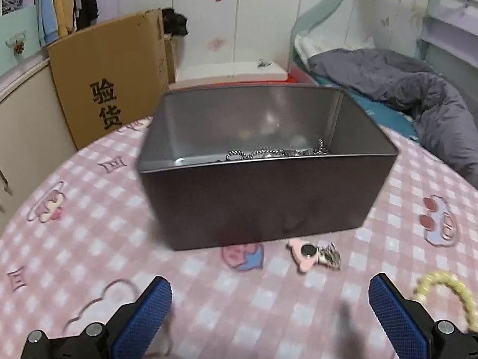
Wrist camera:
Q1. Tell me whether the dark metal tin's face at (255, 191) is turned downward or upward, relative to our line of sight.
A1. Down

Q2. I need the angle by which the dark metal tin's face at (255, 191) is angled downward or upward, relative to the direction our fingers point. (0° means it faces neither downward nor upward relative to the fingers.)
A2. Down by 35°

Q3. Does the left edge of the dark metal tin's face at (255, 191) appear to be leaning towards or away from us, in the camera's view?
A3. Towards

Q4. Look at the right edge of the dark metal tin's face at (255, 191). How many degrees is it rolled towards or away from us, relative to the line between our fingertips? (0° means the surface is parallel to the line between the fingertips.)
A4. Away by 11°

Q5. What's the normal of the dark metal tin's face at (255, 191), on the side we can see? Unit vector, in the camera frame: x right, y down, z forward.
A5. x=0.10, y=0.68, z=-0.73

